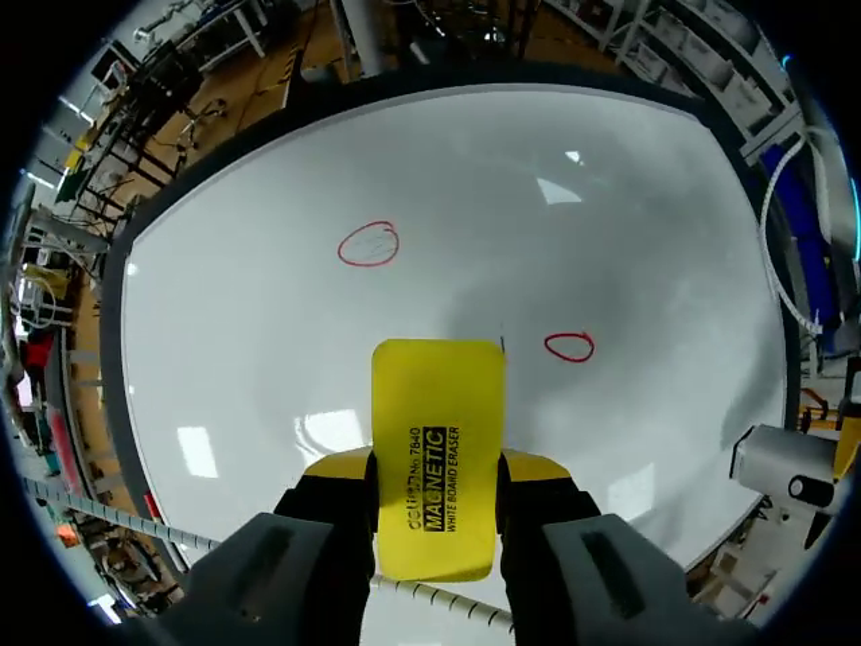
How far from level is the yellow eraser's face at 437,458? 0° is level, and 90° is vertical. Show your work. Normal (right, down, forward): [-0.04, -0.18, -0.98]
Up: [-0.07, -0.11, -0.99]
Result: 4°
